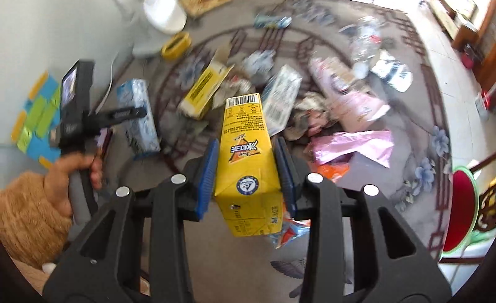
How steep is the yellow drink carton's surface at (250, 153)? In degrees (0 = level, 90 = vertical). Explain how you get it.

Normal (right, down, forward): x=-0.11, y=-0.75, z=-0.65
Up: x=-0.15, y=-0.32, z=-0.94
Result: 31°

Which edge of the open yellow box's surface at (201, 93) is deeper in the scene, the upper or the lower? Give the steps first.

Normal (right, down, forward): x=-0.08, y=-0.25, z=-0.97
Result: the upper edge

